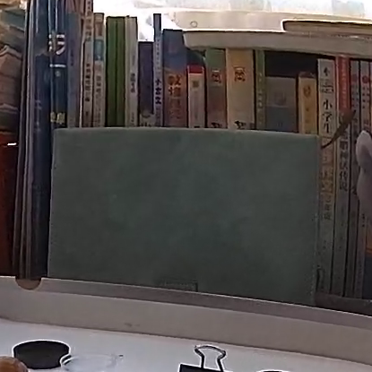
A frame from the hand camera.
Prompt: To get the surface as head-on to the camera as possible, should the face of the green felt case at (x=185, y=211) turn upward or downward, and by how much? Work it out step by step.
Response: Normal (right, down, forward): (-0.17, -0.19, -0.97)
Result: turn it 9° down

